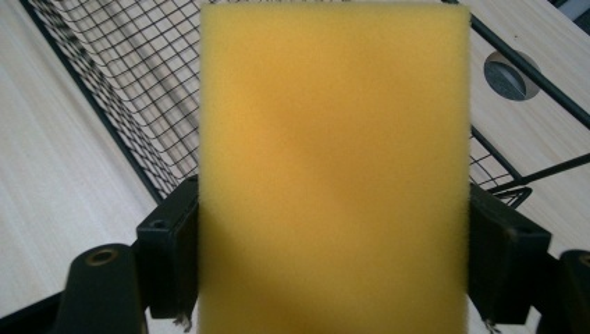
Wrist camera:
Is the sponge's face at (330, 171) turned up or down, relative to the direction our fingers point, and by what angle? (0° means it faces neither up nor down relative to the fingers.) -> 14 degrees up
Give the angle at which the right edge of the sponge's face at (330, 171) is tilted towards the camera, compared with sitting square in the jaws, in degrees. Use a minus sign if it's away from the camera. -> 1
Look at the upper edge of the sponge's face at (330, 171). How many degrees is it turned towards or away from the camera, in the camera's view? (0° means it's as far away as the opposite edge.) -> 5 degrees towards the camera
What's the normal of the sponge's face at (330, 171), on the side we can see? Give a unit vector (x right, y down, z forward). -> [0.00, 0.07, -1.00]
